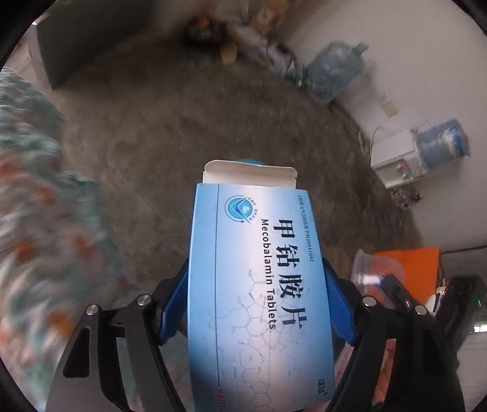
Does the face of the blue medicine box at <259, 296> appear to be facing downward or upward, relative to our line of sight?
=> Up
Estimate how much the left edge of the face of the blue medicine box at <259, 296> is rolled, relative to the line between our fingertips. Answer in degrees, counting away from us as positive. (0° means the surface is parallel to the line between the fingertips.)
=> -8
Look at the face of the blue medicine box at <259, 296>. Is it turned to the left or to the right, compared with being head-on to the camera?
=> Right
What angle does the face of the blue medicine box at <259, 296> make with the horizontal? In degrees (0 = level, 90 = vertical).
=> 29 deg
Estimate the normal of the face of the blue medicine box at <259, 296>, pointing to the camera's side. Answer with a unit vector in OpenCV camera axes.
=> x=0.11, y=-0.59, z=-0.80
